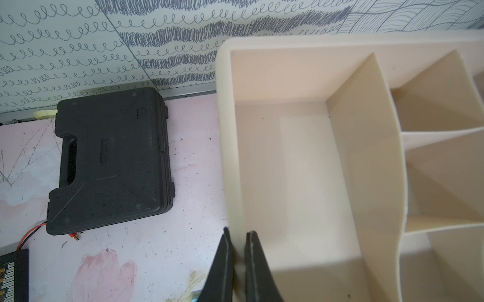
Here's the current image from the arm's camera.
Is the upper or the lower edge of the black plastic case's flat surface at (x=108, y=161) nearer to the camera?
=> the lower edge
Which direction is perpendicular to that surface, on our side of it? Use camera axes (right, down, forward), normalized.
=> [0.05, -0.24, -0.97]
